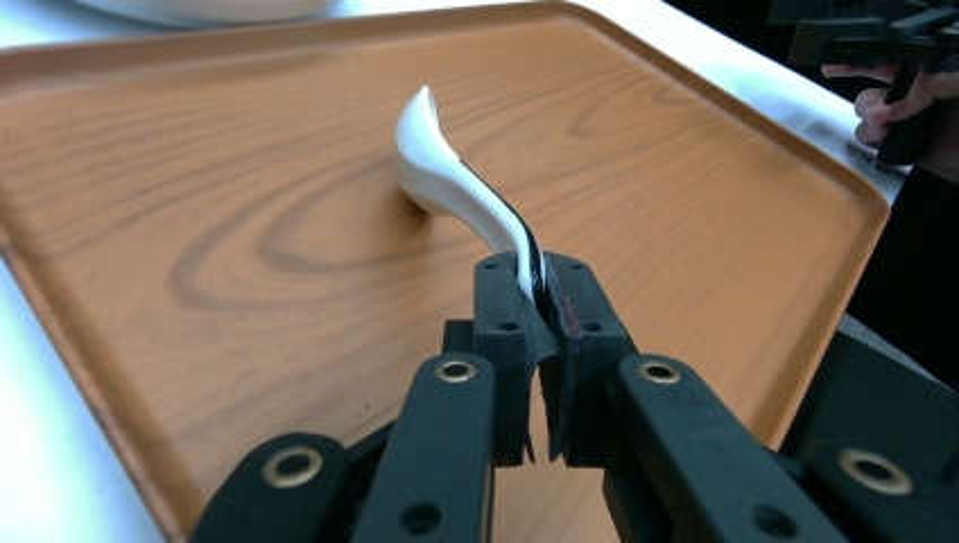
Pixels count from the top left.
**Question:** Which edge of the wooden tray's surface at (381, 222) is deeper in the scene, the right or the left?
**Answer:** right

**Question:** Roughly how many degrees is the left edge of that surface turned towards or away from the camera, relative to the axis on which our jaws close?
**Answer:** 16 deg towards

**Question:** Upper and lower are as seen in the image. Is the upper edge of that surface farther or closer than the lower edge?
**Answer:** farther

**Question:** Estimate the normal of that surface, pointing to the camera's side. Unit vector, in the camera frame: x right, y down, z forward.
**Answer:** x=0.28, y=-0.64, z=-0.71

